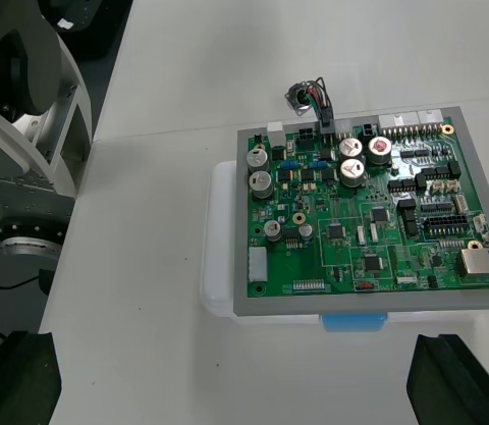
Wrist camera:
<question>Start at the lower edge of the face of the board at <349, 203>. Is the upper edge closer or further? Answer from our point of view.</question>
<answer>further</answer>
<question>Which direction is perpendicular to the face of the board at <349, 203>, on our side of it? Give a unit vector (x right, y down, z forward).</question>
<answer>[-0.20, -0.39, -0.90]</answer>
